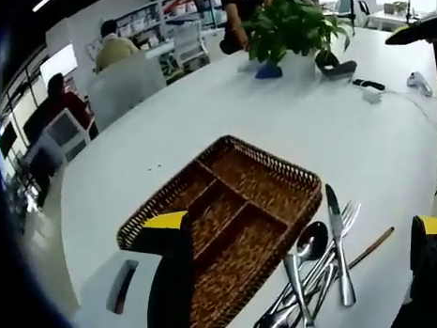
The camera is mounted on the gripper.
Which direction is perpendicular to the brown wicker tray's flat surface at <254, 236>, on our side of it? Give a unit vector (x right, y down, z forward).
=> (-0.33, -0.67, -0.66)
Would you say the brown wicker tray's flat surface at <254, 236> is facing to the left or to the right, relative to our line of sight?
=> to the left
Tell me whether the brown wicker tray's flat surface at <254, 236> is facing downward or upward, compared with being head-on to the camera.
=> upward
